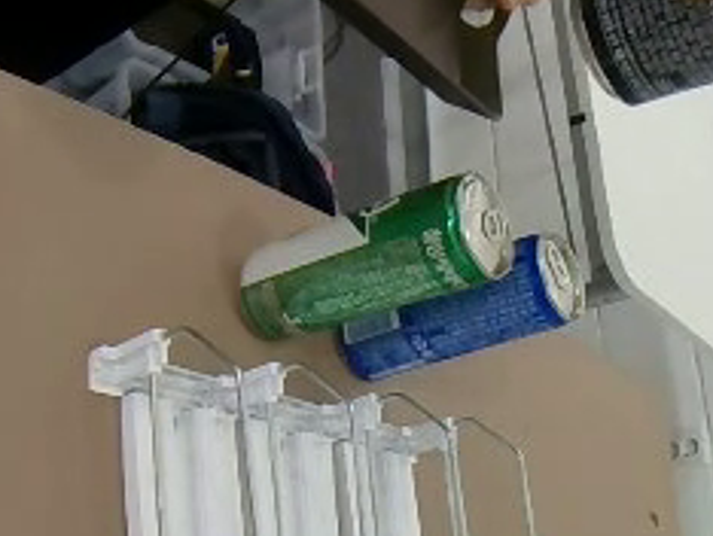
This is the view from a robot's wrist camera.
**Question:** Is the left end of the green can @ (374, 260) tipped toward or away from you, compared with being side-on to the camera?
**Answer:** away

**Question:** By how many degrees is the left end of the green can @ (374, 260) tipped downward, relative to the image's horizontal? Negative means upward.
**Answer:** 17

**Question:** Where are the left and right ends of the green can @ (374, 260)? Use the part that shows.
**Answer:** (241, 305) and (508, 221)

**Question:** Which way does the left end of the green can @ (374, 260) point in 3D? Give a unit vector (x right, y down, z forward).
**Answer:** x=-0.85, y=0.26, z=0.46

